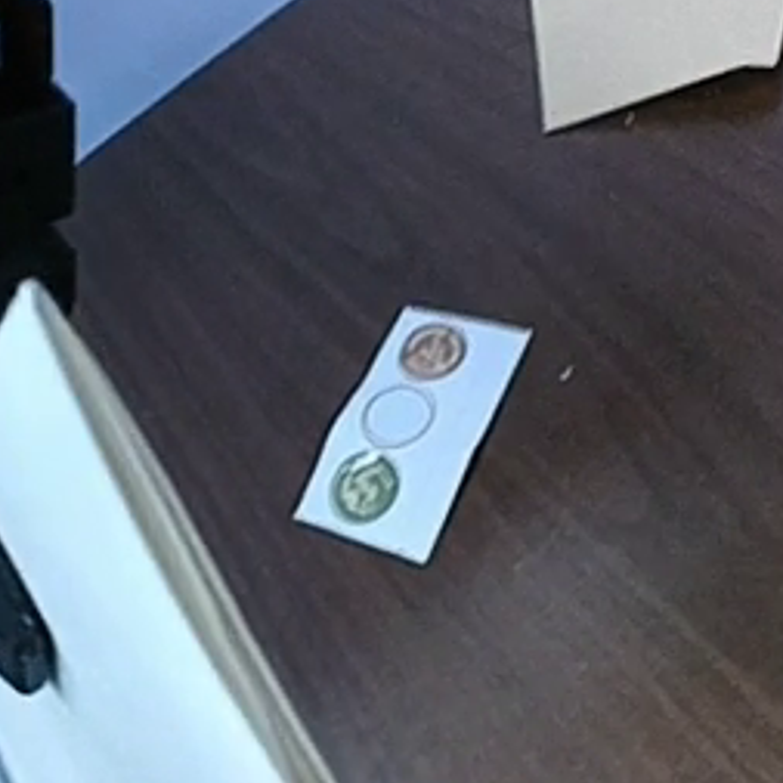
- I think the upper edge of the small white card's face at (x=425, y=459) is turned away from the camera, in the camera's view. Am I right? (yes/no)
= Yes
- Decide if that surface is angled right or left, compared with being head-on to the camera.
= Left
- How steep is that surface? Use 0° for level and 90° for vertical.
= 1 degree
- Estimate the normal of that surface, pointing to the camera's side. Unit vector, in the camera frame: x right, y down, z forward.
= x=-0.31, y=-0.52, z=-0.79
